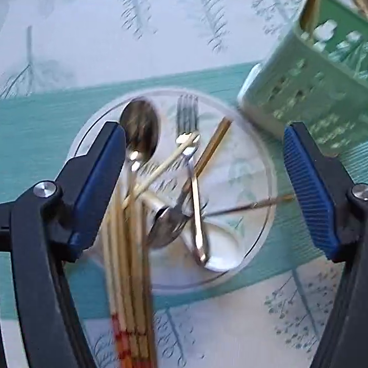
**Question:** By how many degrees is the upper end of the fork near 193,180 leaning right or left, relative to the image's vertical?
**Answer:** 6 deg left

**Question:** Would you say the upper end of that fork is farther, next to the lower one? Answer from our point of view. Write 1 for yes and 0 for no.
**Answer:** 1

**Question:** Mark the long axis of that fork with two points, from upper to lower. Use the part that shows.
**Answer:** 184,94 and 203,266

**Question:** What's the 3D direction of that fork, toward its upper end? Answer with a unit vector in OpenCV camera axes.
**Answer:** [-0.09, -0.97, 0.22]

